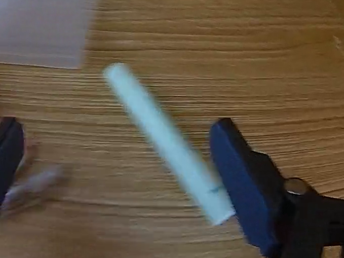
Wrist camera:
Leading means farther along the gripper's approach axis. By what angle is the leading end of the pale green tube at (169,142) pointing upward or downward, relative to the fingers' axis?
Up by 28°

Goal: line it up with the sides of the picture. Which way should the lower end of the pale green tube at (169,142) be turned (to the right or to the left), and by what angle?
Turn it left by 37°

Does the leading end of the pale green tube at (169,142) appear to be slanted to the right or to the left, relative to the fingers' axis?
Left

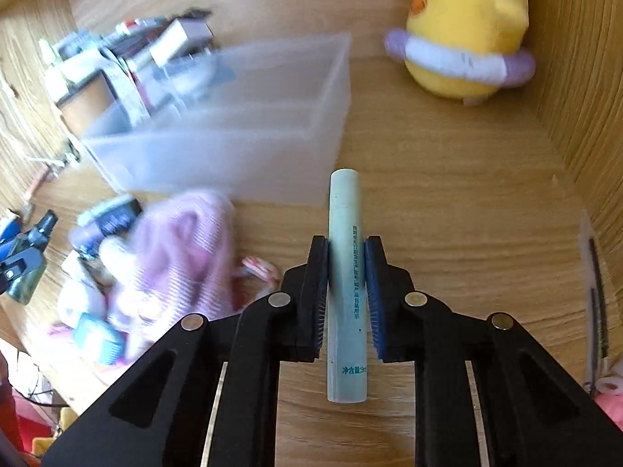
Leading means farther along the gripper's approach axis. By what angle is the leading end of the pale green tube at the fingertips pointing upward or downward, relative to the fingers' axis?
Up by 42°

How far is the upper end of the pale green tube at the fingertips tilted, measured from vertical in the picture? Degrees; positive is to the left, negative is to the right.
1

